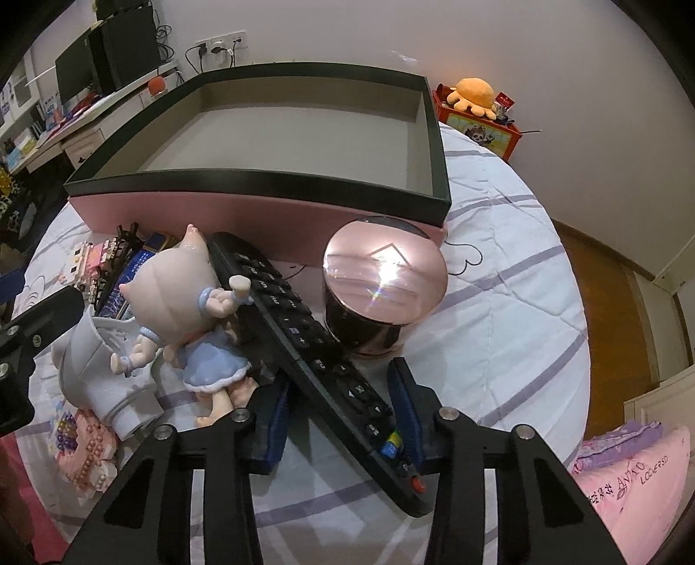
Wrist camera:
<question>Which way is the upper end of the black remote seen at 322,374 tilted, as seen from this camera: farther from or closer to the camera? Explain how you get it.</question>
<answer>Ends: upper 227,225; lower 430,511
Axis, lower to upper (right, down, forward): [-0.59, -0.69, 0.41]
Result: Farther.</answer>
